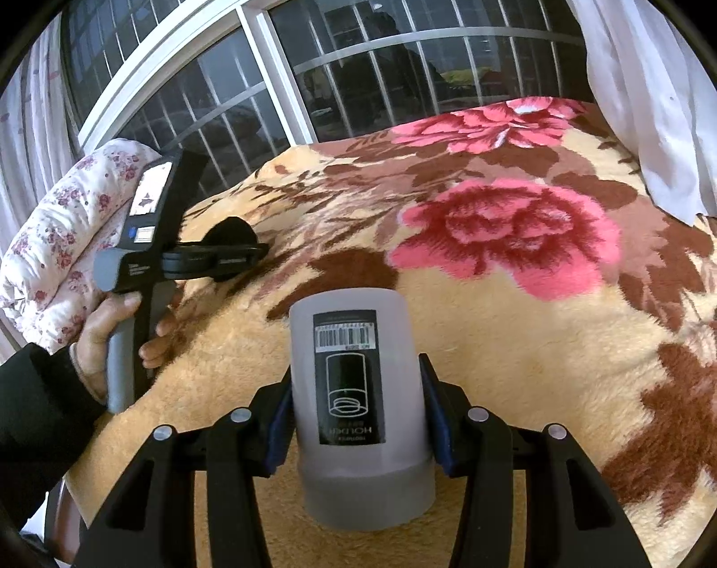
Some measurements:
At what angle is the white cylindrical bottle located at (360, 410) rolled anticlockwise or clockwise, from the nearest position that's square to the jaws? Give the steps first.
Ends: upper (347, 289); lower (375, 529)
Axis, lower to upper (right, down, forward): x=-0.11, y=-0.93, z=0.36
Fingers: x=0.01, y=-0.21, z=0.98
Result: Anticlockwise by 8°
